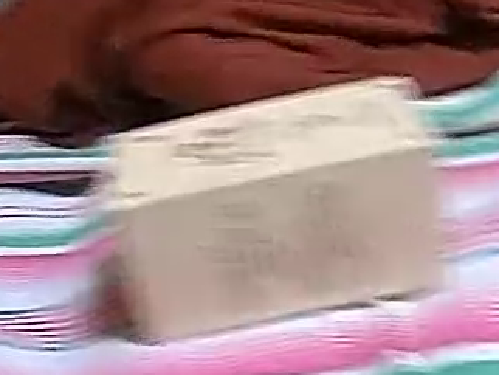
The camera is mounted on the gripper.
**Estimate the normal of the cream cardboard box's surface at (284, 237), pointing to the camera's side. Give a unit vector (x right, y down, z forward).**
[0.07, 0.45, -0.89]

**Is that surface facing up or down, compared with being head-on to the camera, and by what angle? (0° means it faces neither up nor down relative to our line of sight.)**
30° down

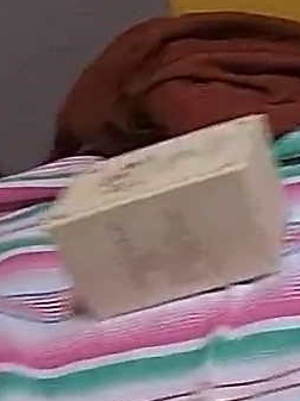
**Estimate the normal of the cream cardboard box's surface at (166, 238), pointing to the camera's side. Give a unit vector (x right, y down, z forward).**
[-0.25, 0.46, -0.85]

